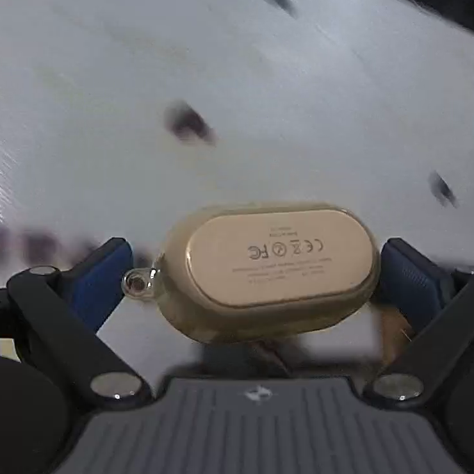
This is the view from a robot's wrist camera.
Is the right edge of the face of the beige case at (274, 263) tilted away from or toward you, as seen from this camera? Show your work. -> Normal (right, down, forward): (0.15, -0.44, -0.89)
Result: Away from me.
